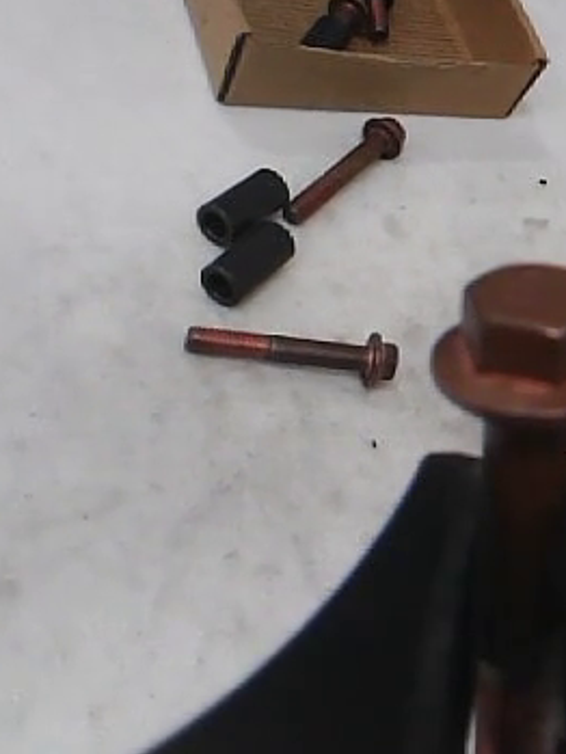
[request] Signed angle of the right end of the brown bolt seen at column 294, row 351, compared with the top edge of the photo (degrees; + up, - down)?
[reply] -7
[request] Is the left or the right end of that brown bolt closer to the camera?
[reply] The left end.
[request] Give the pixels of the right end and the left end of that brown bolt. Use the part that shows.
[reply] column 398, row 364 and column 185, row 338
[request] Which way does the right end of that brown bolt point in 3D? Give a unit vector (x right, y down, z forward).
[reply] (0.98, 0.13, 0.15)
